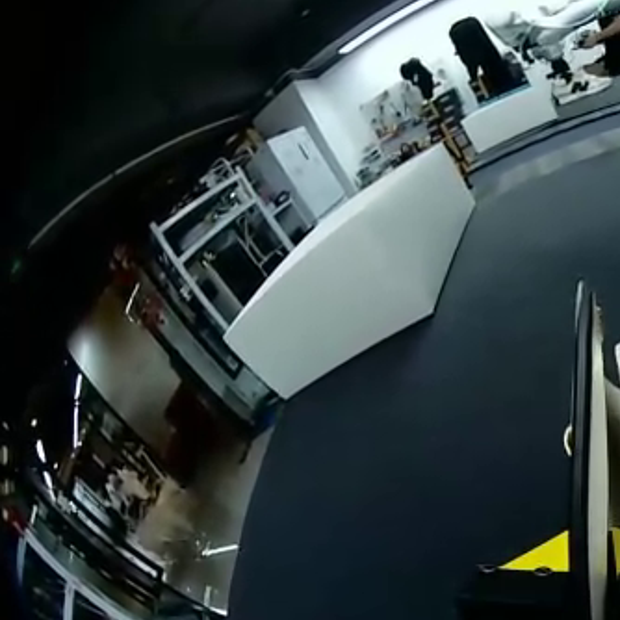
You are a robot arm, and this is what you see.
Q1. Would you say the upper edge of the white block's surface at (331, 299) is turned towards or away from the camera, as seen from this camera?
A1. Towards the camera

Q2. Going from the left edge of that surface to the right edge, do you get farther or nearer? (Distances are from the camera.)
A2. Nearer

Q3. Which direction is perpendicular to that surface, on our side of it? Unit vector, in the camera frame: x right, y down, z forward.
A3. x=-0.42, y=0.53, z=-0.74

